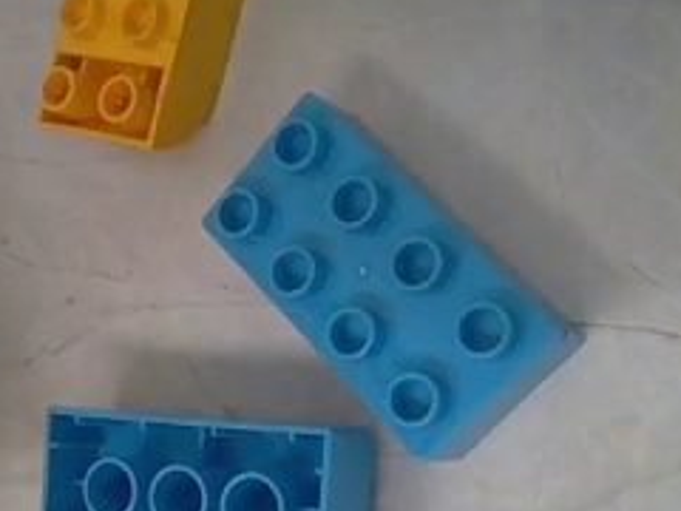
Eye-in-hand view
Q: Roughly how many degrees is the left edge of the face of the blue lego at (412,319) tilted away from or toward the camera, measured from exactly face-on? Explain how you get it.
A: Normal (right, down, forward): (-0.41, -0.14, -0.90)
Result: 21° away from the camera
